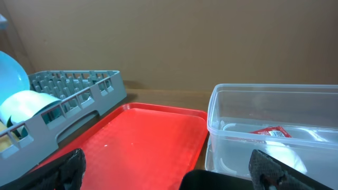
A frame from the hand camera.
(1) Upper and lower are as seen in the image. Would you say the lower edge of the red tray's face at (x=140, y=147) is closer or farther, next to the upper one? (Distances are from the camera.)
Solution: Closer.
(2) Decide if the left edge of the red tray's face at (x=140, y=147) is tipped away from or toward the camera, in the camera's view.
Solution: Away from the camera.
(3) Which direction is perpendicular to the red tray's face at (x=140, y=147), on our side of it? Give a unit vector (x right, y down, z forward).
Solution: [-0.12, -0.90, -0.42]
